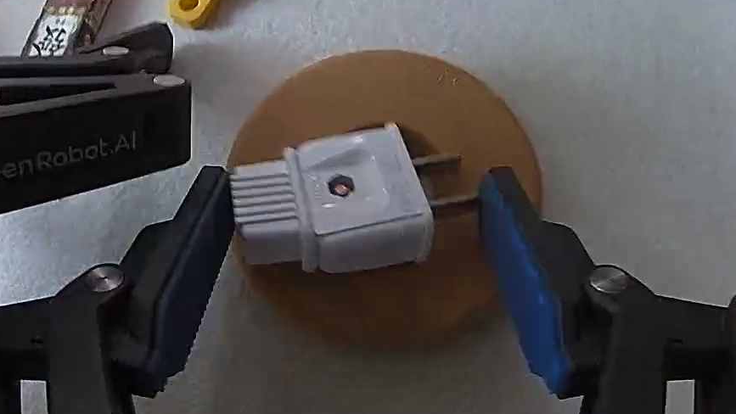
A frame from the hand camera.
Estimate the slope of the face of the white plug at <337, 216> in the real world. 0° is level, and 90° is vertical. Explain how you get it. Normal (right, down, forward): (-0.10, -0.33, -0.94)
Up: (-0.01, -0.26, -0.96)
Result: 7 degrees
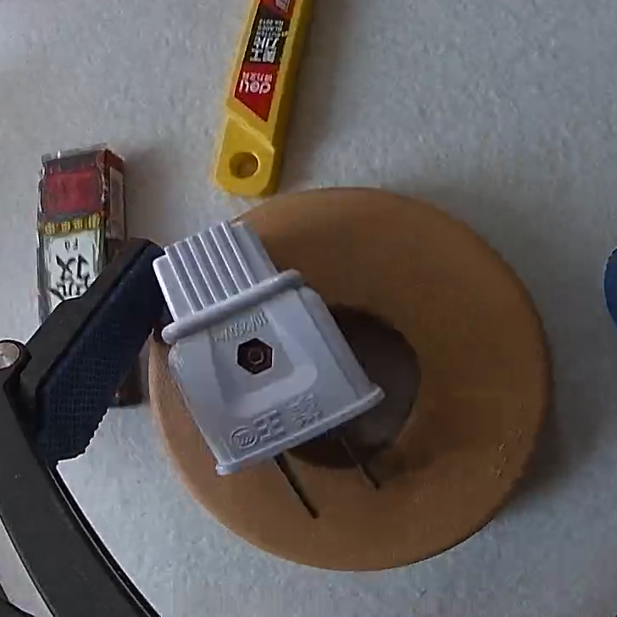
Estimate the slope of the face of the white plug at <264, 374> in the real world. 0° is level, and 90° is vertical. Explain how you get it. Normal (right, down, forward): (-0.19, -0.05, -0.98)
Up: (-0.20, -0.02, -0.98)
Result: 2 degrees
